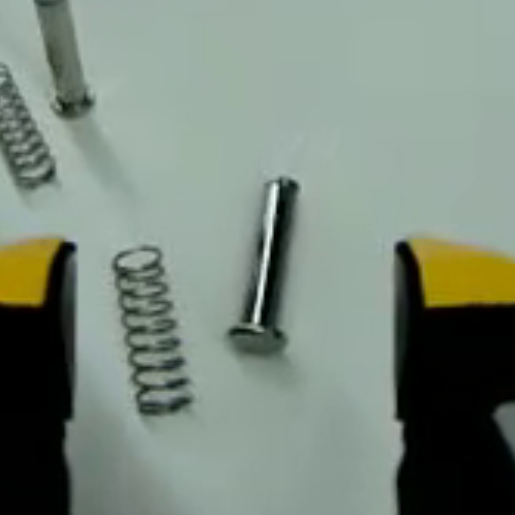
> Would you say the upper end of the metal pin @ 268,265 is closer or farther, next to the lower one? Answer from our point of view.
farther
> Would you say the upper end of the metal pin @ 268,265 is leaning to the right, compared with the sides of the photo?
yes
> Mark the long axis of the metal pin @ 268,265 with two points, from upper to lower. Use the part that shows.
281,177 and 254,353
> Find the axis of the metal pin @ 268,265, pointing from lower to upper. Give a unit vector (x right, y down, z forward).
x=0.13, y=-0.84, z=0.53
